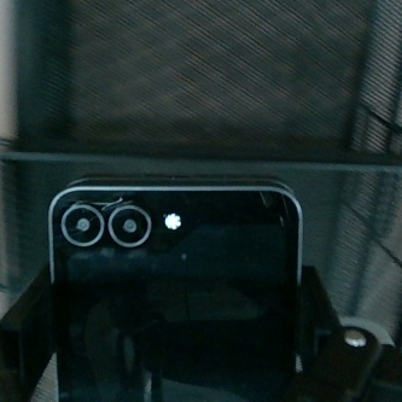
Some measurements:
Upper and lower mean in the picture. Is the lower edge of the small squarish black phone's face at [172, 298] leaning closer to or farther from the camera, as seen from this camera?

farther from the camera

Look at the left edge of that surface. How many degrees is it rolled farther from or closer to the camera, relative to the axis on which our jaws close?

1 degree closer to the camera

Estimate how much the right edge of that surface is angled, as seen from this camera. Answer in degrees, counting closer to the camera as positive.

3

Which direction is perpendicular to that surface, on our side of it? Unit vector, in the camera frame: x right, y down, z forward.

x=0.00, y=0.29, z=-0.96

